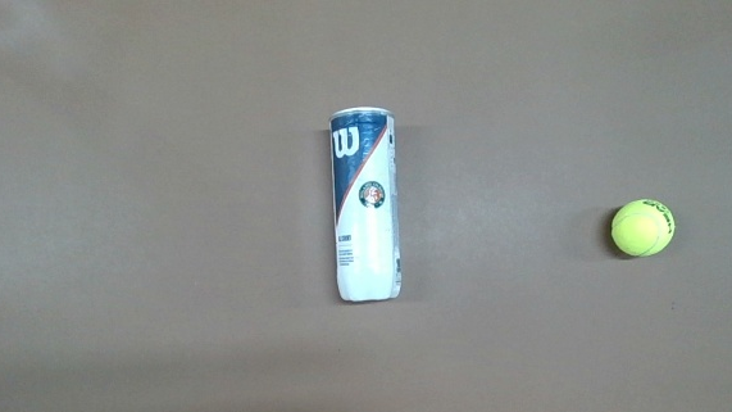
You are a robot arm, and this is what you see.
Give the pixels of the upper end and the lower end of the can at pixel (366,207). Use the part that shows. (362,107) and (370,300)
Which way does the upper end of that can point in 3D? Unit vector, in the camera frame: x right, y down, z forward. x=-0.04, y=-0.99, z=0.13
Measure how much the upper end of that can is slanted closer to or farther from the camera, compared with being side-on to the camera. Farther by 7 degrees.
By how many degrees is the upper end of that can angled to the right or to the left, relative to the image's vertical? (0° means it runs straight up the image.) Left by 2 degrees.
